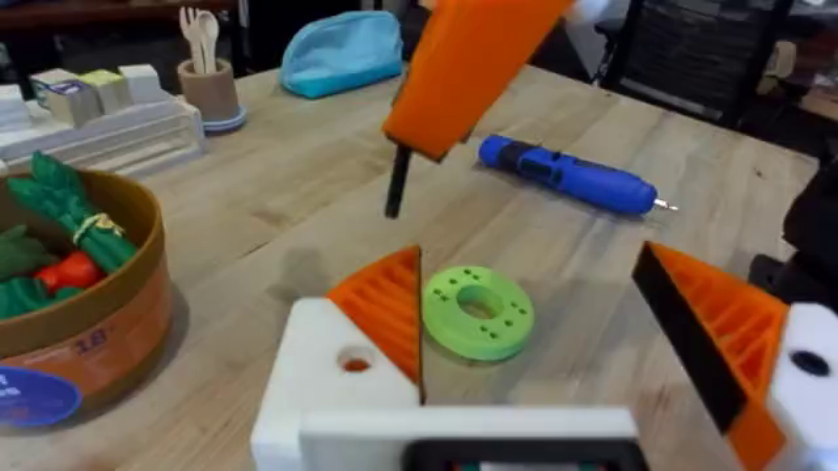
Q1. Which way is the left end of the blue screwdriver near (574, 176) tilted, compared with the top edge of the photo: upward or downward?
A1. up

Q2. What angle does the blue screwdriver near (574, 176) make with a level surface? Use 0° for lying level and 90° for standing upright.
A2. 2 degrees

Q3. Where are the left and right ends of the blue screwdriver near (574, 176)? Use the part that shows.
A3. (480, 145) and (677, 210)

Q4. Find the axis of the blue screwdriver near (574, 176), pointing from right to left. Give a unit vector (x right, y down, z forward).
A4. x=-0.87, y=-0.37, z=0.33

